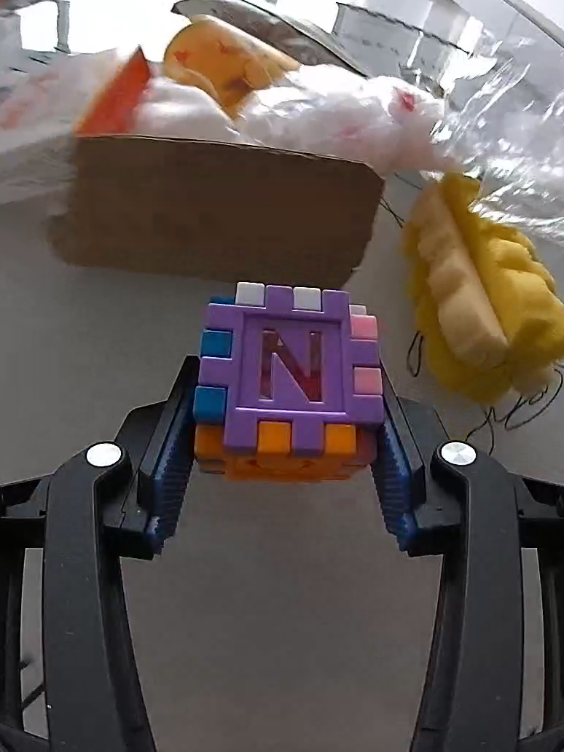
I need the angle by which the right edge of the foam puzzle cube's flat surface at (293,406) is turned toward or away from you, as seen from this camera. Away from me by 7 degrees
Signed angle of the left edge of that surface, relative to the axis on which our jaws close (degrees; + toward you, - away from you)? 4
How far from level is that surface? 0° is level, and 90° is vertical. 11 degrees
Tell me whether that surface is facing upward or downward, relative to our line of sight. Upward
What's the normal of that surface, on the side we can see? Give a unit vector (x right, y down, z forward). (0.09, -0.34, -0.94)
